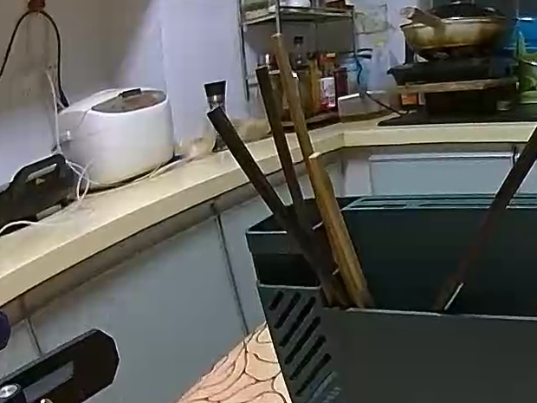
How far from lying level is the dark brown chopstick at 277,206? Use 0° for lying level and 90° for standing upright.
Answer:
63°
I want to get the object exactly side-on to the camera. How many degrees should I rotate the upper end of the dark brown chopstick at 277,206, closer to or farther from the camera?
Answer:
turn it farther from the camera by 22°
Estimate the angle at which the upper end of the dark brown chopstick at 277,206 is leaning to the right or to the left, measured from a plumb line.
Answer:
to the left by 25°
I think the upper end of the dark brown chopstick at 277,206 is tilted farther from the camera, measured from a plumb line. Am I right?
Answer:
no
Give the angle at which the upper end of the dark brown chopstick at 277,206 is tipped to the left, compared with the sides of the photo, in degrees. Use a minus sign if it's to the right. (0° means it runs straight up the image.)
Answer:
36
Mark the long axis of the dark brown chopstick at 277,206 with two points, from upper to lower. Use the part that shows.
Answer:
211,110 and 349,299
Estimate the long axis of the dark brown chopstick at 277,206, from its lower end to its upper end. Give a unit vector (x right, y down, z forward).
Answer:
[-0.58, -0.74, -0.34]
